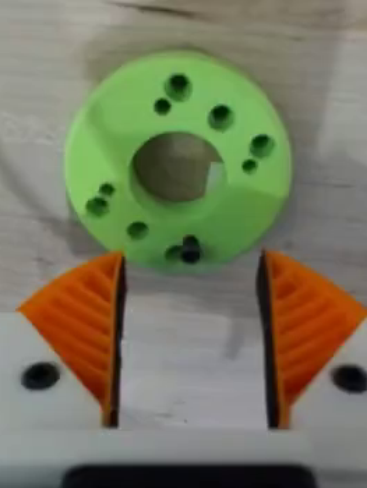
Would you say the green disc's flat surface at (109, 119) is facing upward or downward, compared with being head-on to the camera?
down
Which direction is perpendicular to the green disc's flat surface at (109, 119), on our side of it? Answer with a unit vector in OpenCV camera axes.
(-0.01, 0.48, -0.88)
